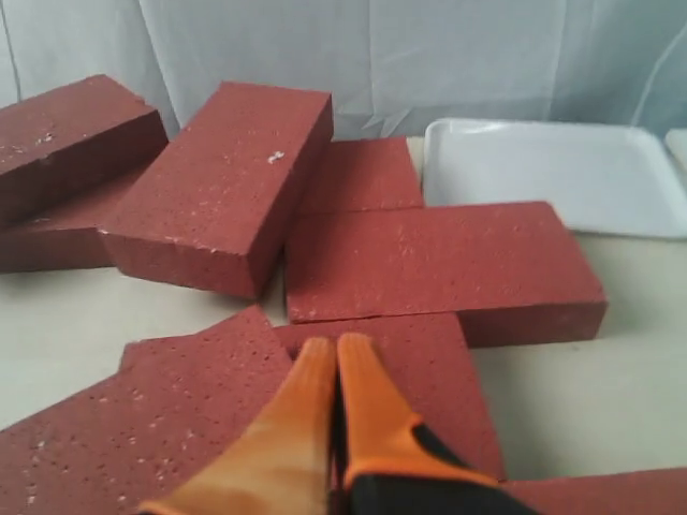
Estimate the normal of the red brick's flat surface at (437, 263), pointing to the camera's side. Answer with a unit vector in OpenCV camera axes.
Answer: x=-0.04, y=-0.70, z=-0.71
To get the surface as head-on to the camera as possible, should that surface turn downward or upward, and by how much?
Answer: Turn it down by 44°.
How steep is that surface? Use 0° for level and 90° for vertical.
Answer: 0°.
